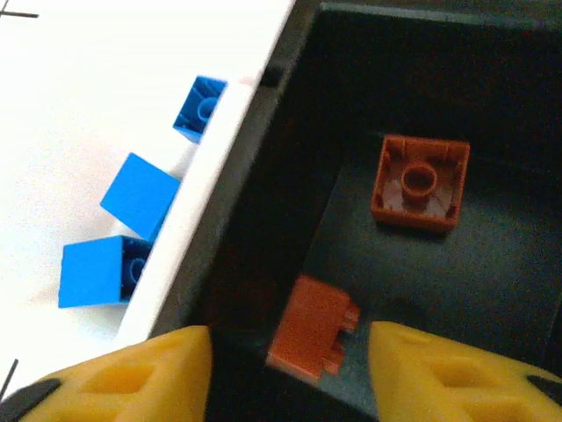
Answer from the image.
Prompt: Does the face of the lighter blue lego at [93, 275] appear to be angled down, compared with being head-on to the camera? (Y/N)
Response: N

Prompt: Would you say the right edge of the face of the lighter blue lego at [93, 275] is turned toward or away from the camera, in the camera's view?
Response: toward

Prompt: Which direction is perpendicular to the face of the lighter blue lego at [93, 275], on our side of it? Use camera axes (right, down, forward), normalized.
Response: (-0.36, -0.23, -0.90)

